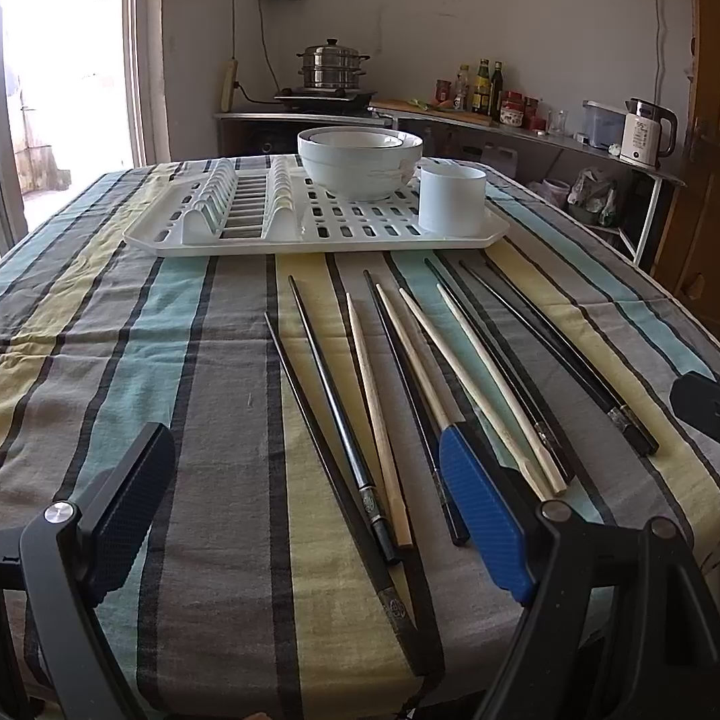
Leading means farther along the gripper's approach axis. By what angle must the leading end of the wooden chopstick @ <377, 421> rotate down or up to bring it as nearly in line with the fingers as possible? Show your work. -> Ends: upper <347, 293>; lower <404, 548>
Axis, lower to upper (right, down, forward): (-0.15, -0.64, 0.76)
Fingers: (-0.13, -0.36, 0.92)
Result: Turn it down by 18°
